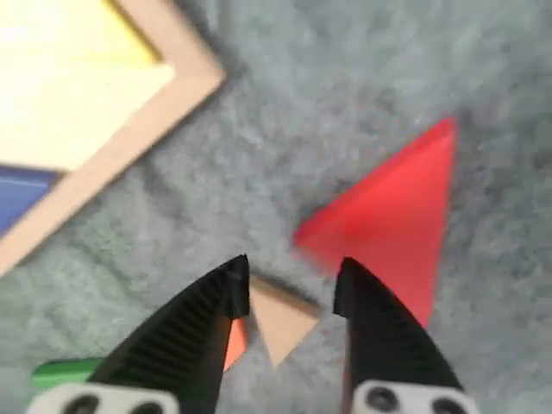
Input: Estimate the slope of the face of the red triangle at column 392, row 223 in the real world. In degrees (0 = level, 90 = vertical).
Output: 5°.
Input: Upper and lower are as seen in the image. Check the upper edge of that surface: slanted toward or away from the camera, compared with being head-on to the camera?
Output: Toward.
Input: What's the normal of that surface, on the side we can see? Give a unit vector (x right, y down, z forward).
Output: [0.00, 0.51, -0.86]
